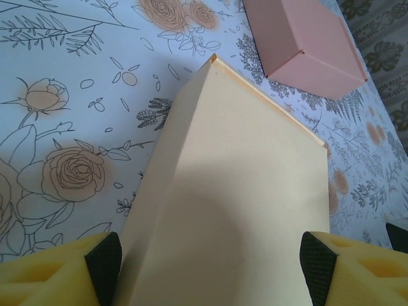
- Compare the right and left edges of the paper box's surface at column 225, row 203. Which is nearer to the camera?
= the left edge
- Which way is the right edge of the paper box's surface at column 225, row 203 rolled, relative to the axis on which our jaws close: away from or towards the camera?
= away from the camera
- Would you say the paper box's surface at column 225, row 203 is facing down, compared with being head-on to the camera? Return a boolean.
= false
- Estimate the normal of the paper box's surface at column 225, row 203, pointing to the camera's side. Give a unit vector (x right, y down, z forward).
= x=0.57, y=-0.28, z=-0.77
